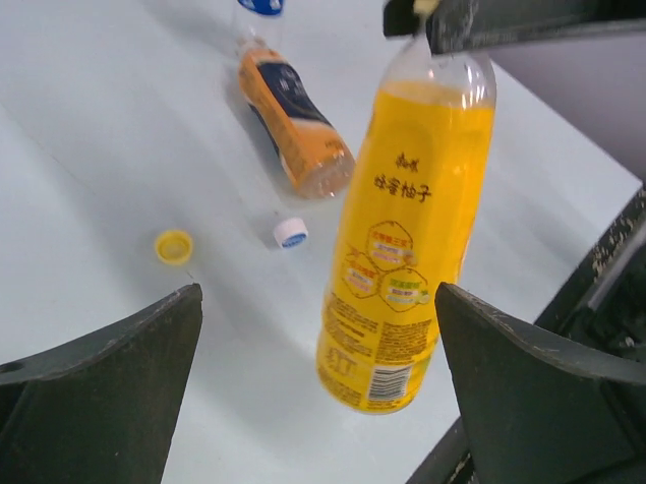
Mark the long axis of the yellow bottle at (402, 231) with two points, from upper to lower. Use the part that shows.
(449, 39) and (357, 409)

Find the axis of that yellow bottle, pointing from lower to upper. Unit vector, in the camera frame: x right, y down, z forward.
x=0.13, y=-0.88, z=-0.45

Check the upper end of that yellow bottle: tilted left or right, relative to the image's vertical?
right

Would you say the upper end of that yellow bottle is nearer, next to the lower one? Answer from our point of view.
yes

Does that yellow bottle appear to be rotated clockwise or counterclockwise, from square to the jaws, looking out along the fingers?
clockwise

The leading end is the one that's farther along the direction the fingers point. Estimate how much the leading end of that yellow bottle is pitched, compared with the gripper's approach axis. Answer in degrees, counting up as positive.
67

